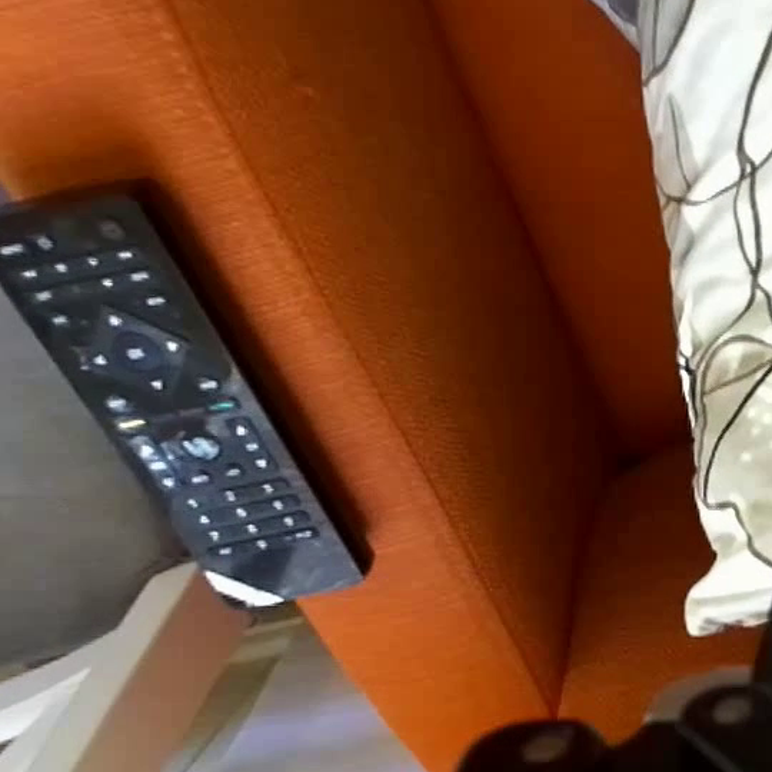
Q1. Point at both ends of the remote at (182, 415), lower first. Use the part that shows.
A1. (298, 611) and (50, 194)

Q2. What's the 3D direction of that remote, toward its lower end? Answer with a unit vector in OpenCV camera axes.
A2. x=0.34, y=0.86, z=0.39

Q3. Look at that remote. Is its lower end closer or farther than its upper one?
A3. farther

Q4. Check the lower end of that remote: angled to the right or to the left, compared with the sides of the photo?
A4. right

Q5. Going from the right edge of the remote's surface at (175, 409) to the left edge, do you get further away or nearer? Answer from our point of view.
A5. further away

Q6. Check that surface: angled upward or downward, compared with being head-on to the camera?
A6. down

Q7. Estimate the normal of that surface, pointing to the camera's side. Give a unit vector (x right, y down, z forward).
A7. x=-0.28, y=0.48, z=-0.83

